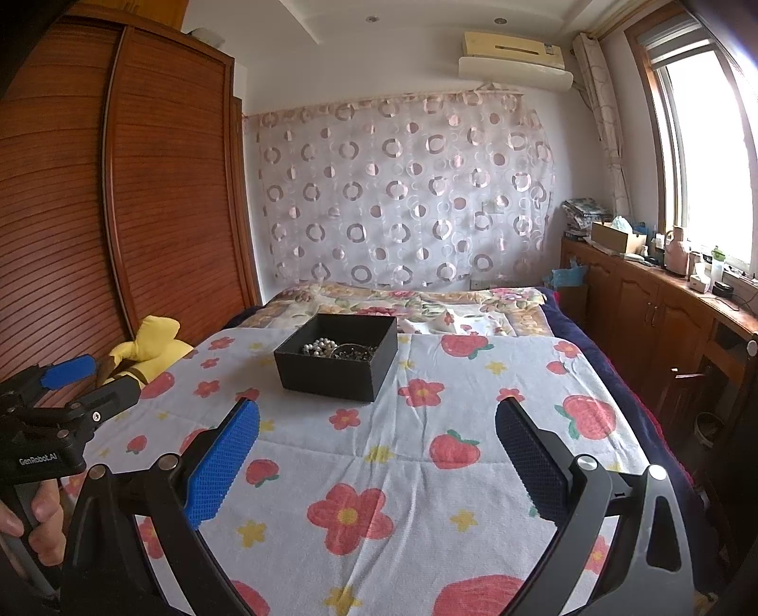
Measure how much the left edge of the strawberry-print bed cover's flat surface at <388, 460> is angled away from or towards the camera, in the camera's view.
4° away
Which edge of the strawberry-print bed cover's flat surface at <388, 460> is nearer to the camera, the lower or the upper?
Lower
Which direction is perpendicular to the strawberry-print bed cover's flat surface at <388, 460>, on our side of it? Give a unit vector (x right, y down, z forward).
(-0.07, -0.93, -0.36)
